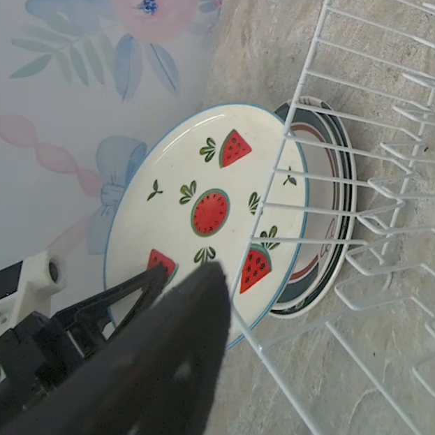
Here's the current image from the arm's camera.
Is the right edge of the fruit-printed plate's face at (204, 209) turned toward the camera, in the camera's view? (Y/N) Y
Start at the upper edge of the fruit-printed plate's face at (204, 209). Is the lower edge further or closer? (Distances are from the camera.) Closer
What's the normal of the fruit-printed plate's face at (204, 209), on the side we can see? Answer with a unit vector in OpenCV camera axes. x=-0.61, y=-0.14, z=-0.78
